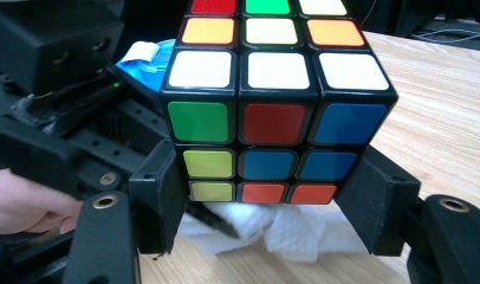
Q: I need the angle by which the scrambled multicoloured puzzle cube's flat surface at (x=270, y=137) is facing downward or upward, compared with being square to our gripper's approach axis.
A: Downward by 33°.
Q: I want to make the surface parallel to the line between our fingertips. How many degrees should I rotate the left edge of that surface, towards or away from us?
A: 0°.
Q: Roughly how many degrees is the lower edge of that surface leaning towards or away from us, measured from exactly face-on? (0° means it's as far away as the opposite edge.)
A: Away from us by 50°.
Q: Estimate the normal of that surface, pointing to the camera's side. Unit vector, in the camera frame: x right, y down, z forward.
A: (0.02, 0.78, -0.63)
